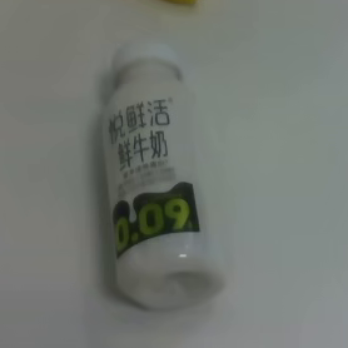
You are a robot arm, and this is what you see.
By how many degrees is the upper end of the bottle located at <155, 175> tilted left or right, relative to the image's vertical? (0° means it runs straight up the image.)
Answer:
left by 4 degrees
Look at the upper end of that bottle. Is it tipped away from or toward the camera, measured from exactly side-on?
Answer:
away from the camera
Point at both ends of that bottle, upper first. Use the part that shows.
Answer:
<146, 41> and <164, 309>
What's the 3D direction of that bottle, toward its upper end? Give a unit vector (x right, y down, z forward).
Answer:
x=-0.07, y=-0.85, z=0.53
